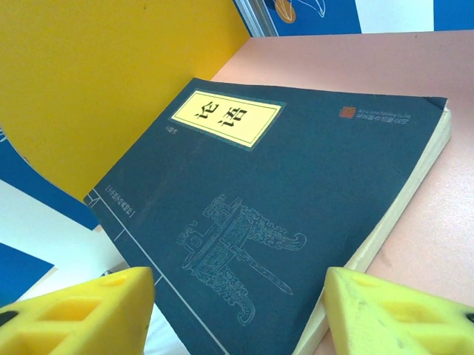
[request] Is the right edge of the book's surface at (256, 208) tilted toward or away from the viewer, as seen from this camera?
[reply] toward
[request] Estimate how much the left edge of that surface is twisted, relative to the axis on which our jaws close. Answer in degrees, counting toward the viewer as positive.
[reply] -29
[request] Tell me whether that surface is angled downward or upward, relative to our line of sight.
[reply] up
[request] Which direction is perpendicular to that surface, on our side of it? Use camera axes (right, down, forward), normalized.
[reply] [-0.48, -0.54, -0.69]
